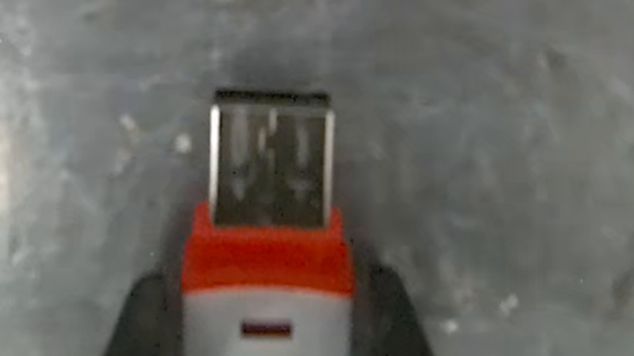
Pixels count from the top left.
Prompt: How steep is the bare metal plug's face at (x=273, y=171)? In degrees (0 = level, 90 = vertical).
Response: 11°

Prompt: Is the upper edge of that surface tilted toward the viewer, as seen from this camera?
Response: Yes

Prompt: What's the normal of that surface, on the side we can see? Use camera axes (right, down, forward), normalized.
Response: x=0.03, y=0.35, z=-0.93

